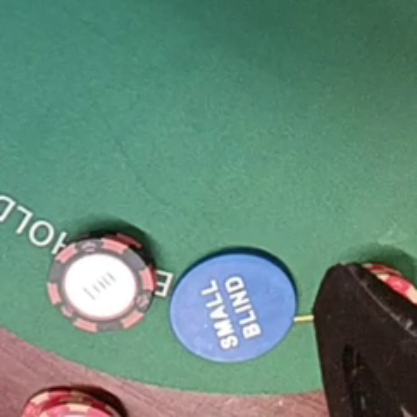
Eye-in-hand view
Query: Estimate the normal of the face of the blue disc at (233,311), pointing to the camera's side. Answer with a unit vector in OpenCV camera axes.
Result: x=0.02, y=0.28, z=-0.96
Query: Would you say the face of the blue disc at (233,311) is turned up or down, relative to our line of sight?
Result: Down
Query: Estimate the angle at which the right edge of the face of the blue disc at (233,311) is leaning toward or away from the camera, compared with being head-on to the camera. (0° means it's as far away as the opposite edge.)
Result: 4 degrees away from the camera
